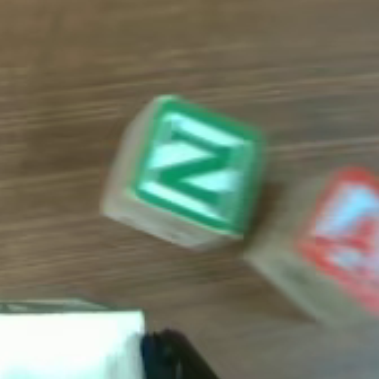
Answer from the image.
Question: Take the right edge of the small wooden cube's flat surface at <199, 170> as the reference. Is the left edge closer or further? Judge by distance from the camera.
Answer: closer

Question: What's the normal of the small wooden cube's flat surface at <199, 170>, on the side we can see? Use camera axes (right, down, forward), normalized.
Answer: x=0.29, y=-0.08, z=-0.95

